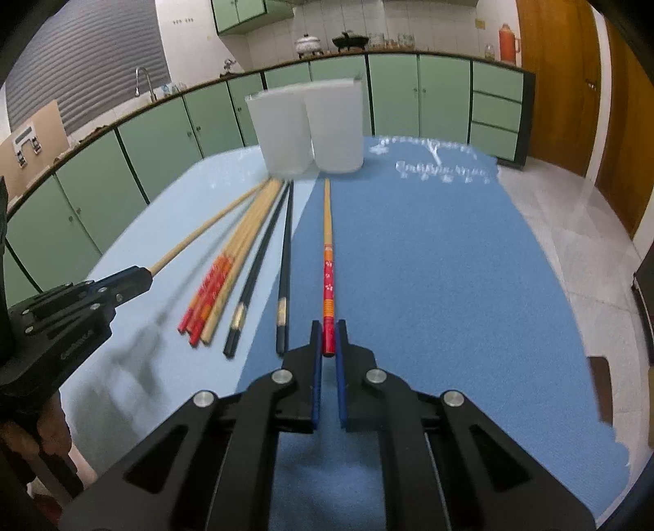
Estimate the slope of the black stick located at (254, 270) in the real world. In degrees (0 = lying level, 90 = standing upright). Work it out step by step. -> Ends: lower (227, 357); upper (288, 184)
Axis, upper to lower (right, down, forward): x=-0.06, y=0.70, z=-0.71
Up: x=-0.13, y=-0.70, z=-0.70
Result: 1°
